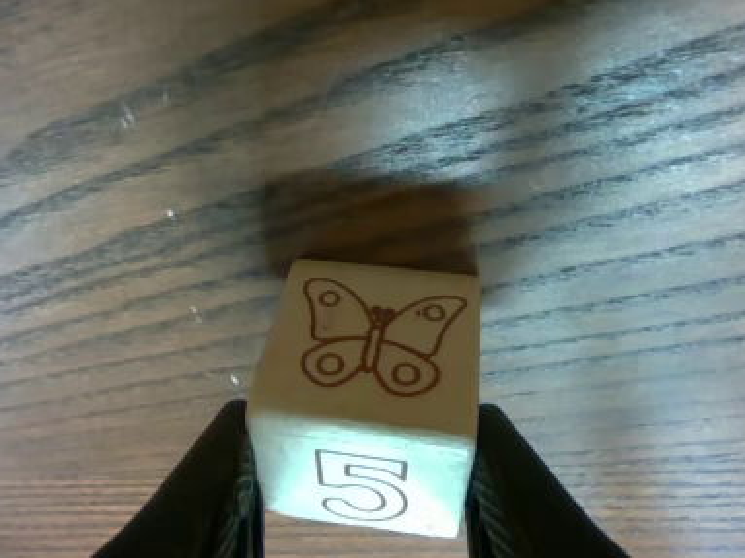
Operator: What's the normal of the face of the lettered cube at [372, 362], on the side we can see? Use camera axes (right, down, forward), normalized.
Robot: [-0.01, -0.68, -0.74]
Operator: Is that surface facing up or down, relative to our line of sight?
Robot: Up
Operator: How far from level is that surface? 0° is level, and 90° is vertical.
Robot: 89°
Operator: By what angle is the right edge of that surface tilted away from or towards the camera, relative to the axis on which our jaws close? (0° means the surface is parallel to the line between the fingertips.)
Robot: 0°
